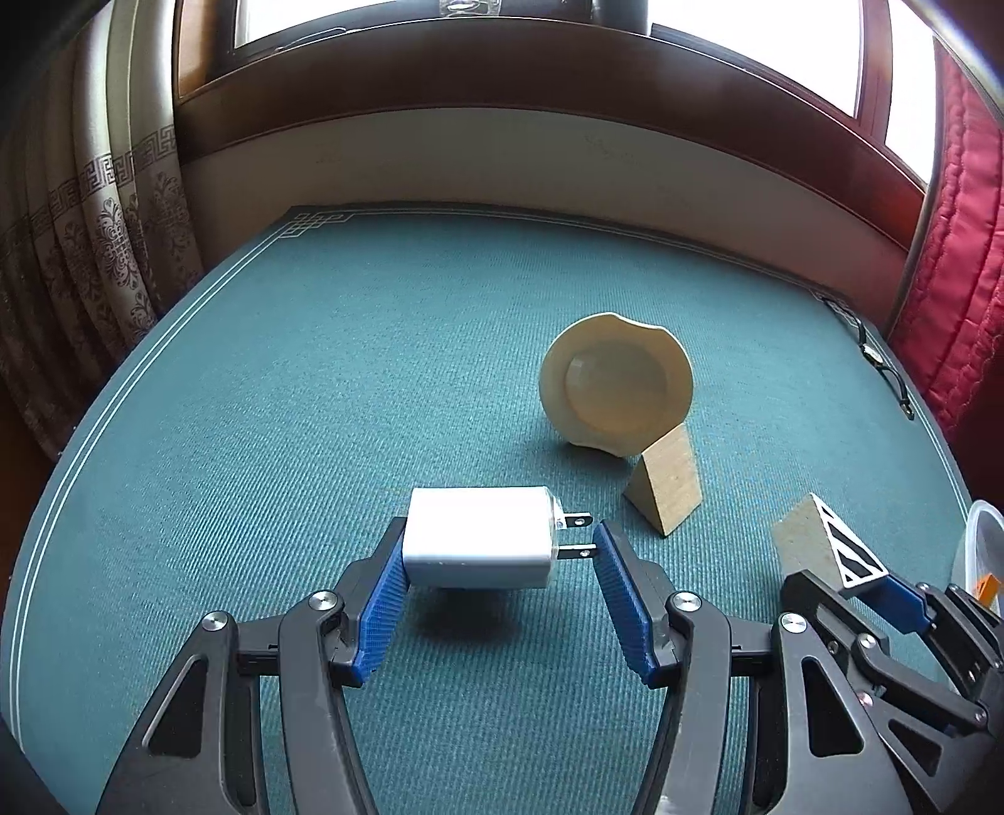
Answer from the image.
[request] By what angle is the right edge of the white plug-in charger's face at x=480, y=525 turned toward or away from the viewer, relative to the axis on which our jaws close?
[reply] 0 degrees
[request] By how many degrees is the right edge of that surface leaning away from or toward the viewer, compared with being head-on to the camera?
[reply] 3 degrees toward
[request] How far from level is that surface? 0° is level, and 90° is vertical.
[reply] 4 degrees
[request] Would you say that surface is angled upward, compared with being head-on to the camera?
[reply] Yes
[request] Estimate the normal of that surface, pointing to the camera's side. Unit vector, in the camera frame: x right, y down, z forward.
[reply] (0.01, -0.71, -0.70)
